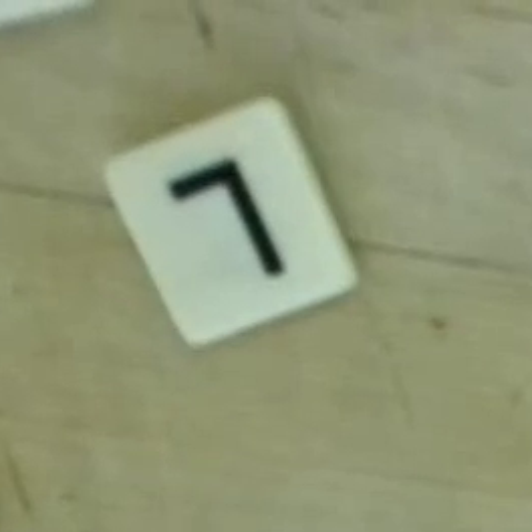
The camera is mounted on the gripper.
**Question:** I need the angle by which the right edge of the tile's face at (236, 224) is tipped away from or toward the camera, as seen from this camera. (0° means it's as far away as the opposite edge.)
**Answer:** 19° toward the camera

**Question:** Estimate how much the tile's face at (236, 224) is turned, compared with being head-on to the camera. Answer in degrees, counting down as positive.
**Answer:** 3

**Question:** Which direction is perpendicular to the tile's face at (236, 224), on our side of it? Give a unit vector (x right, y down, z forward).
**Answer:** [-0.31, 0.08, -0.95]

